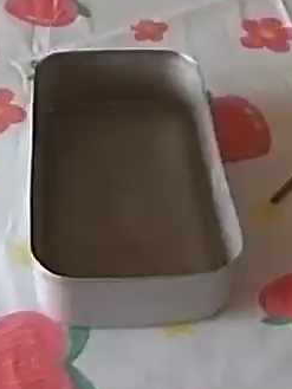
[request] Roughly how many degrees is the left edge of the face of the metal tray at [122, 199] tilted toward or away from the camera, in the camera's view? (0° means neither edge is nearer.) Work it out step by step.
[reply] Normal (right, down, forward): x=0.06, y=-0.65, z=-0.76
Result: Toward by 3 degrees.
